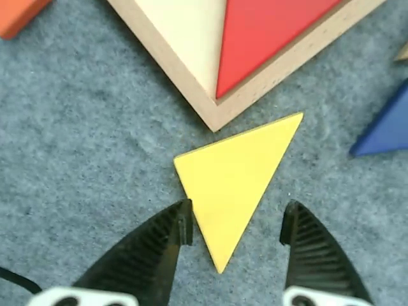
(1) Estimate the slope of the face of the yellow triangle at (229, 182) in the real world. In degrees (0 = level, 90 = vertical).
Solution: 2°
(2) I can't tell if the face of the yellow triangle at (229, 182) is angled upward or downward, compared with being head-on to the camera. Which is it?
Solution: Downward
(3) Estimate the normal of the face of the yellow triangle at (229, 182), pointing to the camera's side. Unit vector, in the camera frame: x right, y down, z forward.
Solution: [-0.09, 0.19, -0.98]
